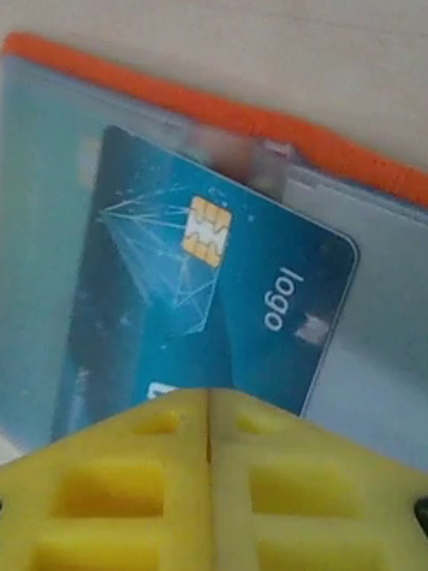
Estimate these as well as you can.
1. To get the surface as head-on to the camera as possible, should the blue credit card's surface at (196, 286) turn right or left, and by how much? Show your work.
Normal (right, down, forward): x=-0.57, y=0.29, z=-0.76
Result: Turn it right by 38°.
